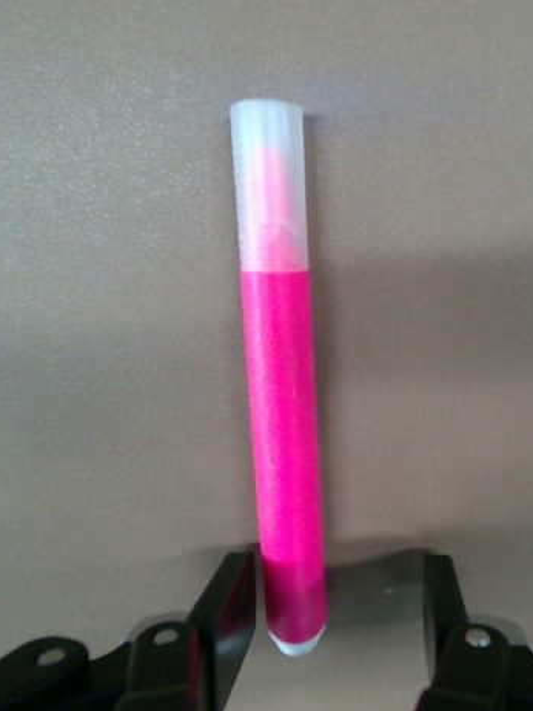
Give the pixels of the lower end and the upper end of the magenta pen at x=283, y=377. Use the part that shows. x=299, y=654 and x=267, y=99
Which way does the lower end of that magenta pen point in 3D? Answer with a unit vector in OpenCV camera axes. (0.06, 0.99, 0.12)
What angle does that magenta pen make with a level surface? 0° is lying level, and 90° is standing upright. 4 deg
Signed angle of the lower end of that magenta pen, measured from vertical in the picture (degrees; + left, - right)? -3
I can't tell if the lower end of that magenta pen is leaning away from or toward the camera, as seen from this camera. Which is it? away
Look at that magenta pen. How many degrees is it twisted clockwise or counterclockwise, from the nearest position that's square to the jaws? 1 deg counterclockwise
